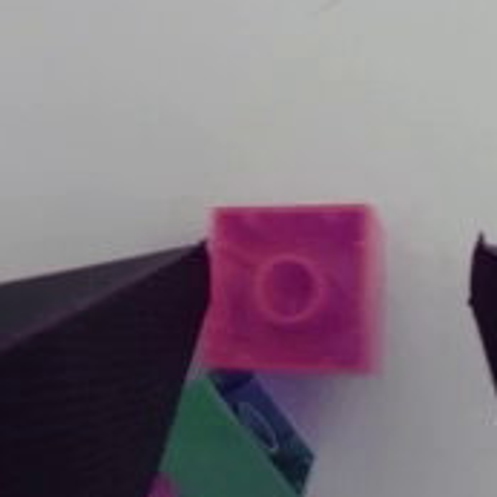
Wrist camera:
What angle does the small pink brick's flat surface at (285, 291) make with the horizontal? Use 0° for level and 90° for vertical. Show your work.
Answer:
Normal (right, down, forward): (-0.24, -0.05, -0.97)
Up: (-0.19, 0.00, -0.98)
Result: 4°
